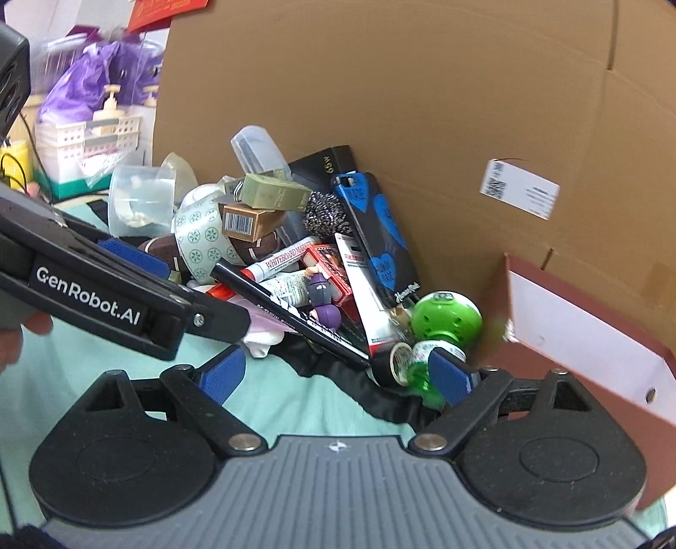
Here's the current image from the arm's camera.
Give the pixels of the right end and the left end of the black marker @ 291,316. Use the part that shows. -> 369,364 and 214,266
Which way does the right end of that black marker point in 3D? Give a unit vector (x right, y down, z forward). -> [0.78, 0.56, 0.28]
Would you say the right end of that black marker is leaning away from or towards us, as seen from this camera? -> away
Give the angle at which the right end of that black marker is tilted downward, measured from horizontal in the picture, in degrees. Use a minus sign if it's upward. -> 33
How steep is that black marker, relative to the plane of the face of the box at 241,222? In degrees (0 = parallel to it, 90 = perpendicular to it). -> 12°
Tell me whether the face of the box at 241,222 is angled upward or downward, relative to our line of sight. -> down
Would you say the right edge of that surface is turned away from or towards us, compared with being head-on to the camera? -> towards
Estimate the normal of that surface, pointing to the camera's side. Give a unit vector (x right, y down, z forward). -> [-0.15, 0.30, -0.94]
